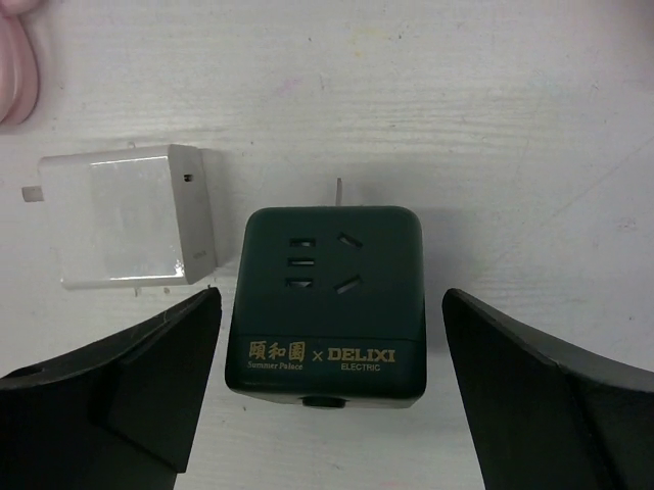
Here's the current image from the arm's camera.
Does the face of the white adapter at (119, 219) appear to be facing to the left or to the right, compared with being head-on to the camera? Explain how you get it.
Normal (right, down, forward): x=-0.14, y=0.17, z=-0.98
Result: Left.

